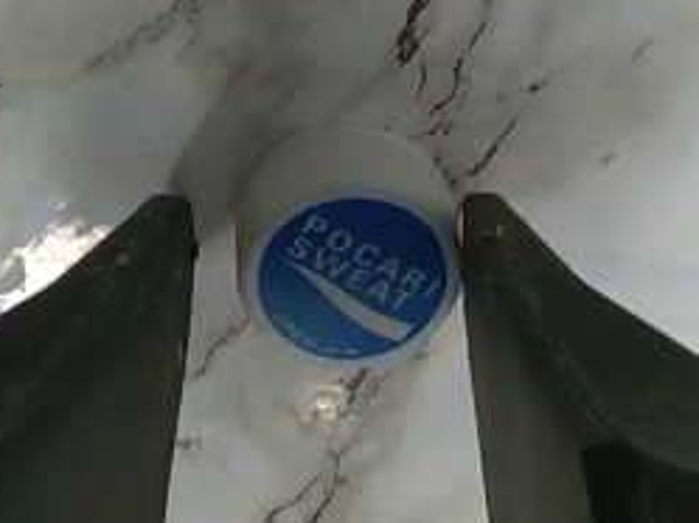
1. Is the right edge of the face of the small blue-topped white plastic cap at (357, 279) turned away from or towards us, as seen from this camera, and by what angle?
4 deg away.
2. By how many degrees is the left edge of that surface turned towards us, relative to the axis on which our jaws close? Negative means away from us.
4
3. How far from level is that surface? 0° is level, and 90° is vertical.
7 deg.
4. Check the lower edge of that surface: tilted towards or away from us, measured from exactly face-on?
Away.
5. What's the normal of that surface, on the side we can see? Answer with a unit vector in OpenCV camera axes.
(0.05, 0.44, -0.90)
